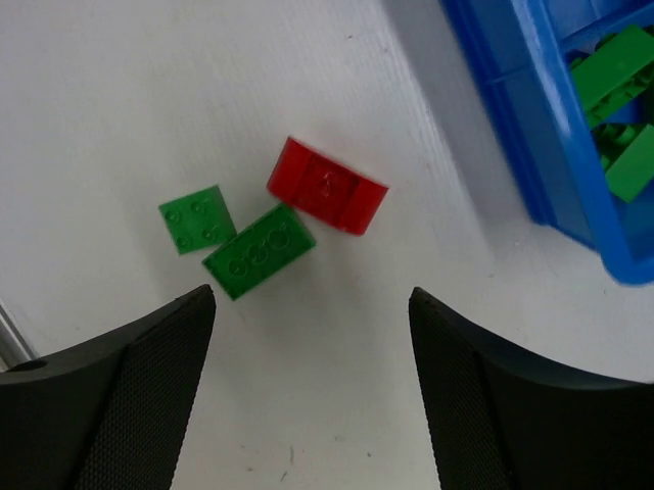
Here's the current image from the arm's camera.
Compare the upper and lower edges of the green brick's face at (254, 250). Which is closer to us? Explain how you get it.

Normal (right, down, forward): x=-0.07, y=0.28, z=-0.96
Result: The upper edge

